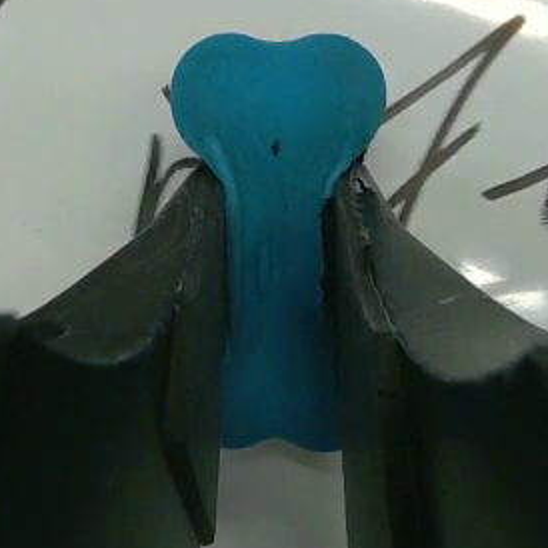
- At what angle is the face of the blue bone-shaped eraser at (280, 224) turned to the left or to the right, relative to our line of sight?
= 3 degrees to the left
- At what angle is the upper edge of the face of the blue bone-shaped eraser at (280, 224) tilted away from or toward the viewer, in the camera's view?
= 1 degree toward the viewer
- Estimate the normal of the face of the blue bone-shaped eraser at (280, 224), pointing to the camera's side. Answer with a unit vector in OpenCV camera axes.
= [-0.06, 0.07, -1.00]
